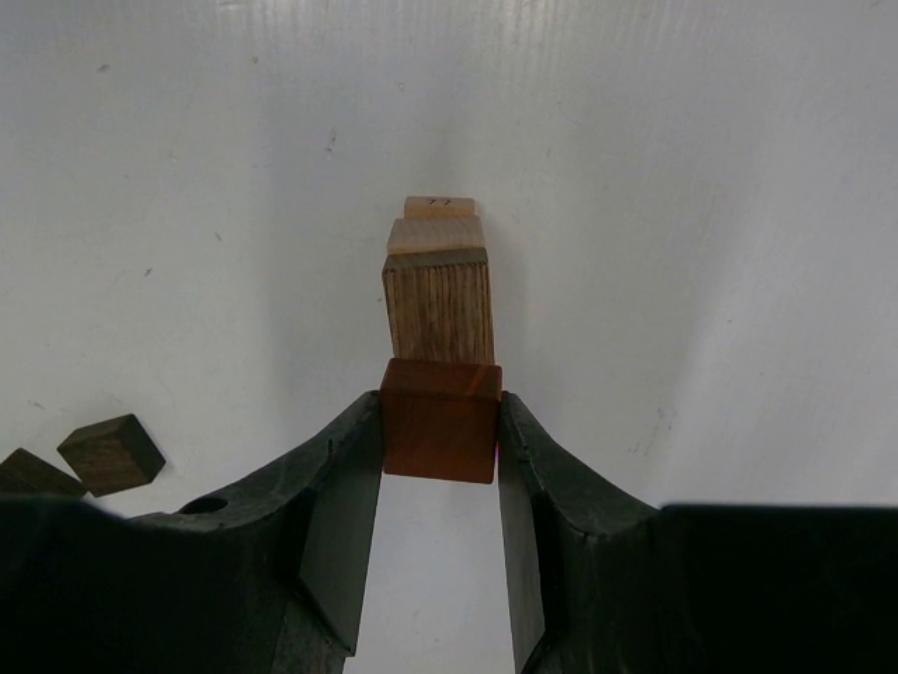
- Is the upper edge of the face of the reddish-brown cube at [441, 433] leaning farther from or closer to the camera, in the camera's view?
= Closer
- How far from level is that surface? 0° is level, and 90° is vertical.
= 3 deg
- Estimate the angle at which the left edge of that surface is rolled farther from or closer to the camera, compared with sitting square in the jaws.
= Farther by 2 deg
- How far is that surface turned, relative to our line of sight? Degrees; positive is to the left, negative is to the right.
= 5
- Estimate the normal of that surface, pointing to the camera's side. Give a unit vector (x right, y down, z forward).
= [-0.06, 0.46, -0.89]
